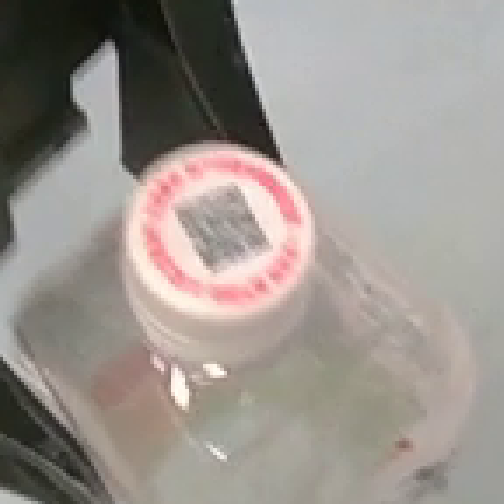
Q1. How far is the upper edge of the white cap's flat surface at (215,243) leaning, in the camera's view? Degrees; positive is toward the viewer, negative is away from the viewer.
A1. -23

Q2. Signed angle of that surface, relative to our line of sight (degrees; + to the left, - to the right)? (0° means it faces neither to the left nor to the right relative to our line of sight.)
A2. -2

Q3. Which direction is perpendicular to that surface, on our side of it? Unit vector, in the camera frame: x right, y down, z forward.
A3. x=0.05, y=-0.38, z=-0.92

